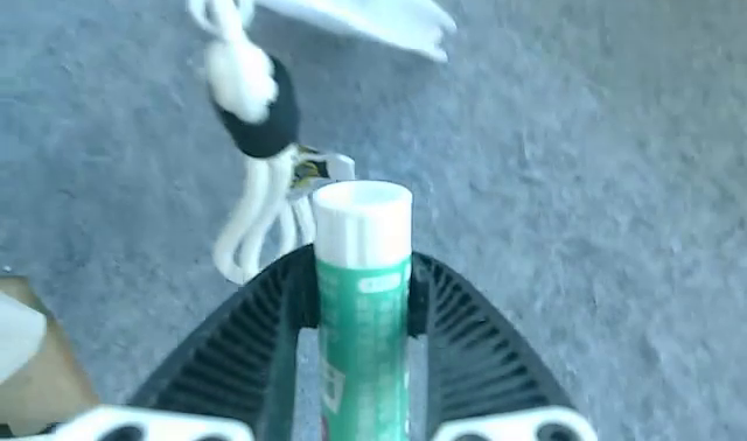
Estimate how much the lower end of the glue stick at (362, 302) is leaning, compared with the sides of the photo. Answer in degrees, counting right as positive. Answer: -1
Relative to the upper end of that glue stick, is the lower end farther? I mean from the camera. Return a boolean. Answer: True
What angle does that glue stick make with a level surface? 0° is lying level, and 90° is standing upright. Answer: 33°
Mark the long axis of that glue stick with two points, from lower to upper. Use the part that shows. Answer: (359, 440) and (364, 180)
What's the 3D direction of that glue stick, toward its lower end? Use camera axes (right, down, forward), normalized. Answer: [-0.02, 0.96, 0.29]
